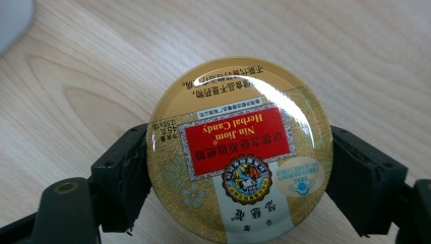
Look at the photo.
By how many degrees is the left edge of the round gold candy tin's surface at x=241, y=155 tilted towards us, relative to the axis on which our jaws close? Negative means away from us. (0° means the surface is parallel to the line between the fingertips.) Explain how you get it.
Normal (right, down, forward): [0.00, -0.08, -1.00]
Line between the fingertips: [1.00, 0.01, 0.01]
Result: -1
